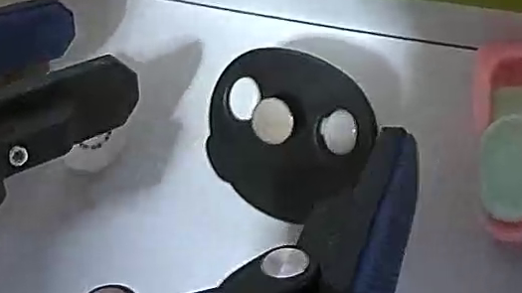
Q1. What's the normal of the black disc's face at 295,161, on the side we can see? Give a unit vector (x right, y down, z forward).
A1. (-0.49, 0.16, -0.86)

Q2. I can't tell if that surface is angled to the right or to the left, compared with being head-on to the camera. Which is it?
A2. left

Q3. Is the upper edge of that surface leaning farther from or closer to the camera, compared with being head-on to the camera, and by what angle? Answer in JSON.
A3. {"direction": "closer", "degrees": 12}

